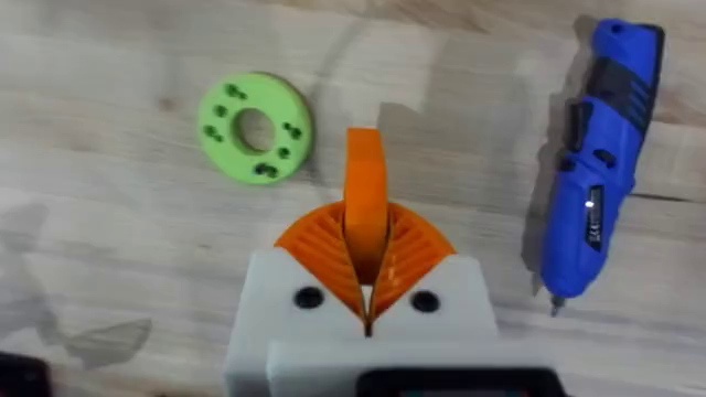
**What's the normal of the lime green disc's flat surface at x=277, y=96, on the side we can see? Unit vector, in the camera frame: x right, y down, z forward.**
x=-0.10, y=0.34, z=-0.94

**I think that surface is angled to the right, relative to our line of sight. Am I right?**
no

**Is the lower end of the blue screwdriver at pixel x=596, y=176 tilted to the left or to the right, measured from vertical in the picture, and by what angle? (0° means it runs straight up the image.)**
17° to the left

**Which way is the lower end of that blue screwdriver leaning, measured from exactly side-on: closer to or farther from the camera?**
farther from the camera

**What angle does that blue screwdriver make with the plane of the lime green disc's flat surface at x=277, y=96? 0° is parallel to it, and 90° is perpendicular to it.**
4°

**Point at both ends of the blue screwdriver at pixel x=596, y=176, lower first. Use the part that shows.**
x=554, y=316 and x=643, y=20

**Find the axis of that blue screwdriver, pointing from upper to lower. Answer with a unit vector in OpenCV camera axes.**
x=-0.12, y=0.95, z=0.29

